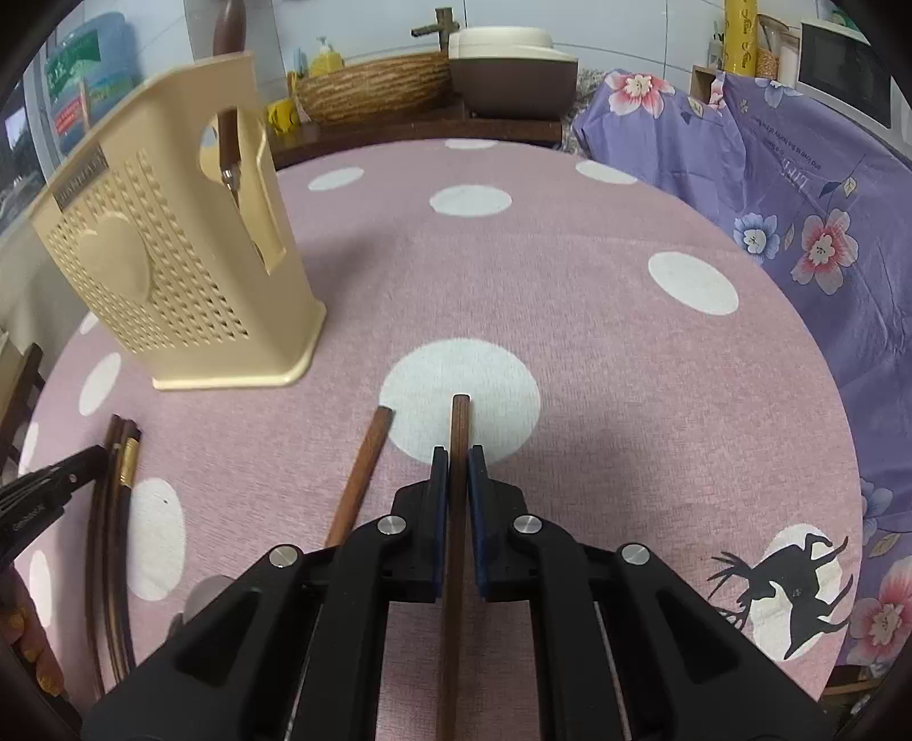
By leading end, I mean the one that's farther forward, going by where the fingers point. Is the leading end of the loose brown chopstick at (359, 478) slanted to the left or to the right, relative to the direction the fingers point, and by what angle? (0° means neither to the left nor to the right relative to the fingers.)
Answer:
To the right by 18 degrees
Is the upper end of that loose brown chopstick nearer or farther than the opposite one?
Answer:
Farther
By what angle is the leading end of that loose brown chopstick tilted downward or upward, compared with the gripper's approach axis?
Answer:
Upward by 37 degrees
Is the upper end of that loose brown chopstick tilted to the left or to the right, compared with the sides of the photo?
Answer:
To the right
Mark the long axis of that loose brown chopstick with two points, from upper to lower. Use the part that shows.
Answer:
(388, 407) and (333, 550)
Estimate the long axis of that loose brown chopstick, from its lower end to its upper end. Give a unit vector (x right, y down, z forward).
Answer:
[0.25, -0.77, 0.59]
